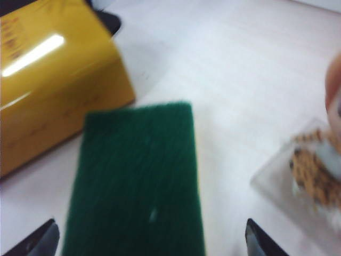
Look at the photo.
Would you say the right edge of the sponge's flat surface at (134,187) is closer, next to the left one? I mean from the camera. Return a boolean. true
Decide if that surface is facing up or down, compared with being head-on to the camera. up
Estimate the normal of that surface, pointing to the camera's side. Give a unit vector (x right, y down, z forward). x=-0.16, y=-0.49, z=-0.85
